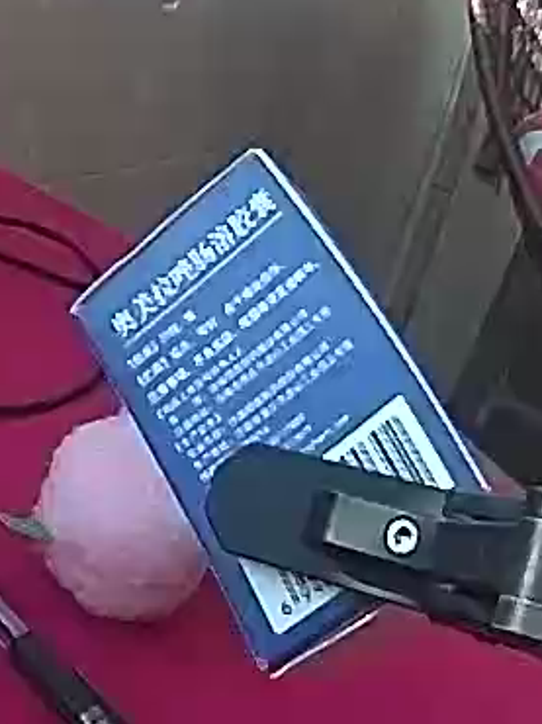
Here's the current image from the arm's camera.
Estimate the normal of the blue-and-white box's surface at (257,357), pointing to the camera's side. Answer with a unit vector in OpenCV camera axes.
(-0.27, -0.25, -0.93)
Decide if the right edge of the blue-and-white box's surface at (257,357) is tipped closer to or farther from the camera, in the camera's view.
closer to the camera
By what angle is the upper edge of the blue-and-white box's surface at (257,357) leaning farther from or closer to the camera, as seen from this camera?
15° farther from the camera
